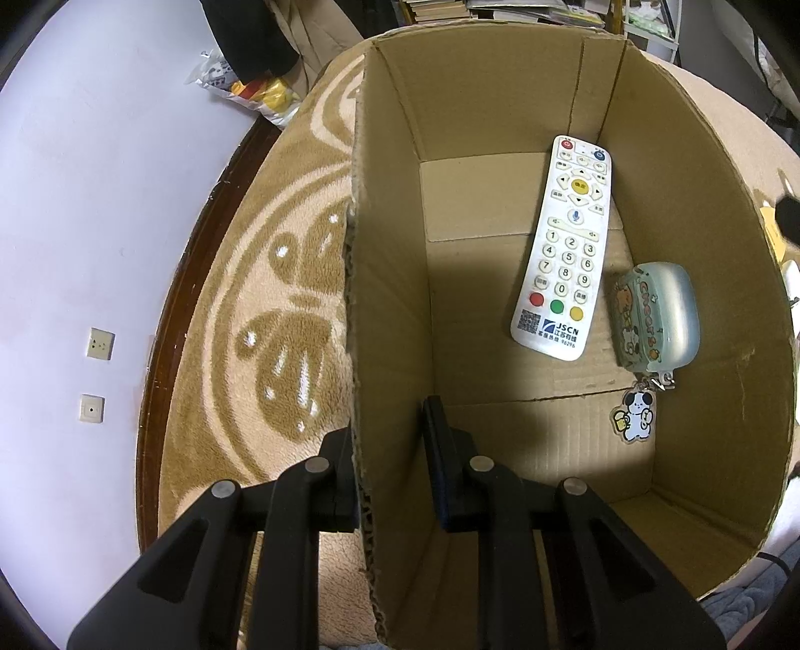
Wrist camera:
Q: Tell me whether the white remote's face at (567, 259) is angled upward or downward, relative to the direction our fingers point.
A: up
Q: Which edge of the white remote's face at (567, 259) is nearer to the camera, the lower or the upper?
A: lower
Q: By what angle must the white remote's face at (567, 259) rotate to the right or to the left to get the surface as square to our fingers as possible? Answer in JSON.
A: {"turn": "right", "degrees": 21}
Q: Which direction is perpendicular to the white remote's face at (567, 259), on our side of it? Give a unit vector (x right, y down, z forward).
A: (-0.30, -0.17, -0.94)
